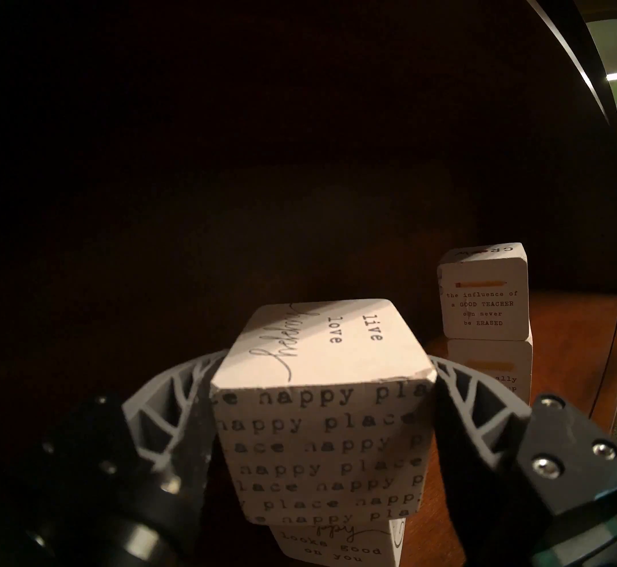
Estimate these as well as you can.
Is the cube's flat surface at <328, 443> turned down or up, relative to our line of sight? down
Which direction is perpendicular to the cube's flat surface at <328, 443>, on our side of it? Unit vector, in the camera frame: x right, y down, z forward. [-0.01, 0.26, -0.97]
